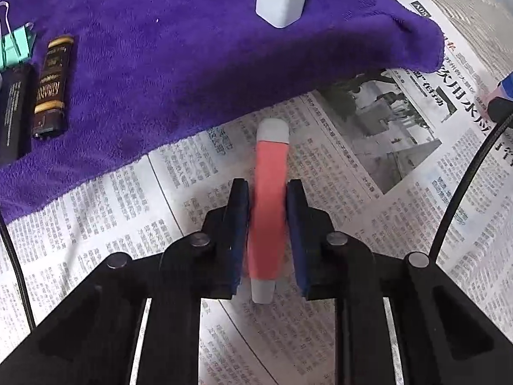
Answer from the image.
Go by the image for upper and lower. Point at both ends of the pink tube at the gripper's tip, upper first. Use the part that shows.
x=275, y=118 and x=260, y=303
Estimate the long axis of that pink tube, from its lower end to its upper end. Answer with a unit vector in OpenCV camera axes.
(0.09, -0.99, 0.14)
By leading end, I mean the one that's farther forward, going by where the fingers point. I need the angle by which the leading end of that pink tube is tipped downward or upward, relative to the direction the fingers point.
51 degrees upward
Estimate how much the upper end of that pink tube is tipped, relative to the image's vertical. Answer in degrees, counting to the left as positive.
-5
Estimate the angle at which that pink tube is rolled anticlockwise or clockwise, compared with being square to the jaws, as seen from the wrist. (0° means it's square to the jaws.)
6 degrees clockwise
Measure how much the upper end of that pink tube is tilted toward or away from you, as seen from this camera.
5 degrees away from me
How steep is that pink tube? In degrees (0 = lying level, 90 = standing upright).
5 degrees
